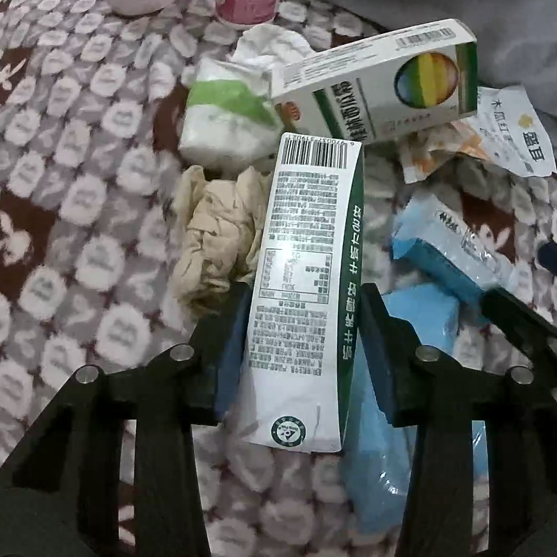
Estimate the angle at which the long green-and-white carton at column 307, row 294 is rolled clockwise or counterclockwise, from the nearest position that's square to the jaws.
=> Clockwise by 6 deg.
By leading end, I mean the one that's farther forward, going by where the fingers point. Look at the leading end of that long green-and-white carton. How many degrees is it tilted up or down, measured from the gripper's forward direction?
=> Up by 48 deg.
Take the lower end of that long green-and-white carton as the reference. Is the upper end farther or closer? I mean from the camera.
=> Farther.
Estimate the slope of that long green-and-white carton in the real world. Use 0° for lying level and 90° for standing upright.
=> 3 deg.
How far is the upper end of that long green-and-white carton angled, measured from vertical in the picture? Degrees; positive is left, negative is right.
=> -4
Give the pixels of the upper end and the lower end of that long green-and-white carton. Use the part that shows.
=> column 318, row 134 and column 294, row 452
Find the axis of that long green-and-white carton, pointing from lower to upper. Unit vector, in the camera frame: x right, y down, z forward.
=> [0.10, -0.96, 0.26]
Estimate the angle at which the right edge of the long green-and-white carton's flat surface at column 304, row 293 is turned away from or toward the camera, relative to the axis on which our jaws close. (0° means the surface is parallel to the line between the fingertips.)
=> 0 deg.
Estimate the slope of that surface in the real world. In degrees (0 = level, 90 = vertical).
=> 12 deg.
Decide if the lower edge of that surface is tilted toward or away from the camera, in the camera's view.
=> Toward.
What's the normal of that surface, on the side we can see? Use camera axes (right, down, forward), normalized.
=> [-0.05, -0.27, -0.96]
